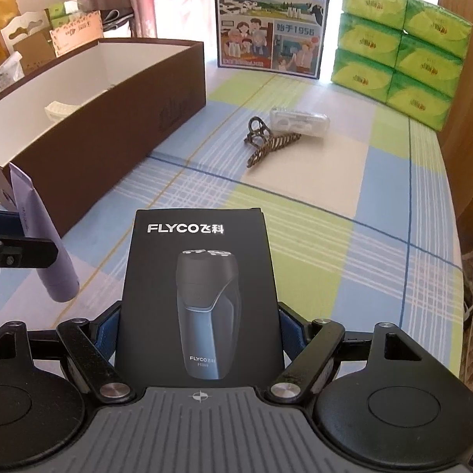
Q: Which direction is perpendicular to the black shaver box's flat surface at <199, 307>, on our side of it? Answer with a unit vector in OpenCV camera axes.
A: [0.10, -0.56, -0.82]
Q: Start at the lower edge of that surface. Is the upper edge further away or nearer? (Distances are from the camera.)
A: further away
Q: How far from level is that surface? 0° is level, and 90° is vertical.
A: 3°
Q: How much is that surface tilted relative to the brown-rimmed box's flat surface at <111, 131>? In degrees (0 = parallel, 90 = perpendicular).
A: 87°
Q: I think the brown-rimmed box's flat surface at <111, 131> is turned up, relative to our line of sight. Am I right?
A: no
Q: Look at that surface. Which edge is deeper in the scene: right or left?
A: right
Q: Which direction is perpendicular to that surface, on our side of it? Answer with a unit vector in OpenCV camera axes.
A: [0.88, 0.41, -0.23]
